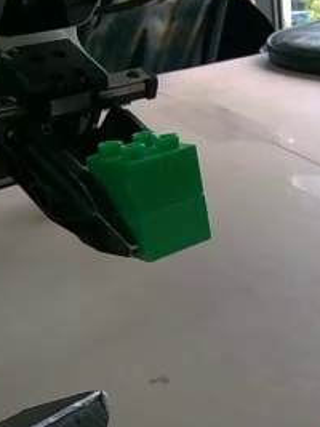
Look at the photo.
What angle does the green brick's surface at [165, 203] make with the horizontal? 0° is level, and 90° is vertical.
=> 86°
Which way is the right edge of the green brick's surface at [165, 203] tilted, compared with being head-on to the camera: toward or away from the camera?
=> away
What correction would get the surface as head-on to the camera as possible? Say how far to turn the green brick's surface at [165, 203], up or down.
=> turn it 13° up
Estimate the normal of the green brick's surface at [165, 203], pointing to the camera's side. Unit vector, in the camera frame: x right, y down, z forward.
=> (0.38, 0.22, -0.90)
